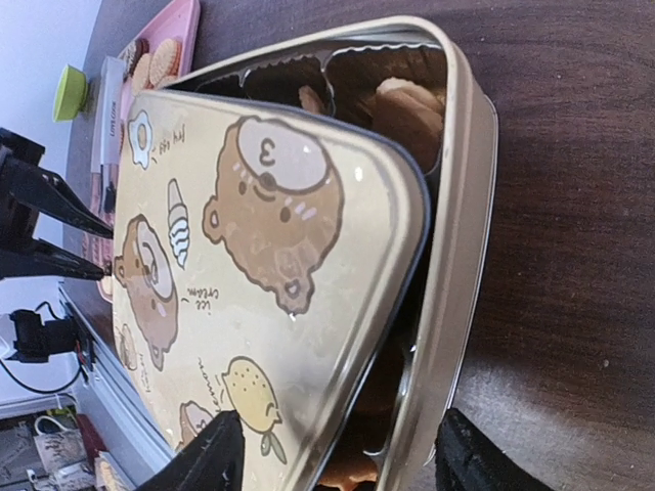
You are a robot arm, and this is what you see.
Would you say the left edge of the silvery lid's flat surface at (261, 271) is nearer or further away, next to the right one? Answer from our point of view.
further away

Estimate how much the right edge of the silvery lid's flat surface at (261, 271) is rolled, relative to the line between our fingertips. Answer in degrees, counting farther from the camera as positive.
-37

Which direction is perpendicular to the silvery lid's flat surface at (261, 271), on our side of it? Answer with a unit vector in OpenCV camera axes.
[-0.62, 0.04, -0.78]

